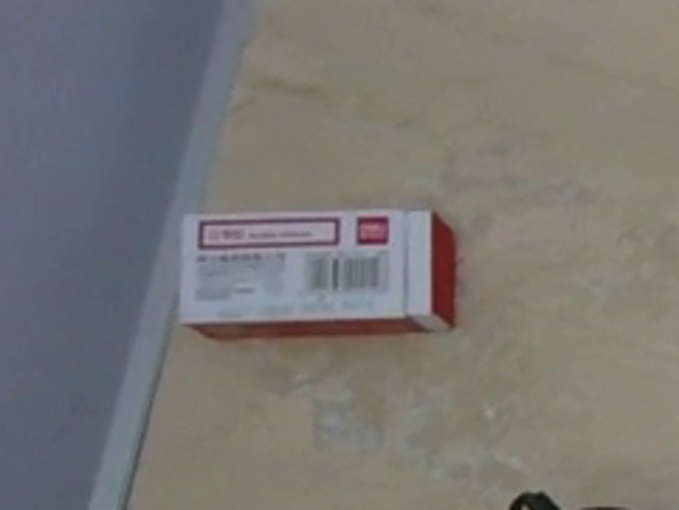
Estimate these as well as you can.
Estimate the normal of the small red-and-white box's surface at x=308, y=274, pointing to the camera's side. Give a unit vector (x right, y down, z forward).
x=-0.47, y=-0.39, z=-0.79
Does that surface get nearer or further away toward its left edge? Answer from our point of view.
Further away
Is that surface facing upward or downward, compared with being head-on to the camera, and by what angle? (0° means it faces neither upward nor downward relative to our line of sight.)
26° upward
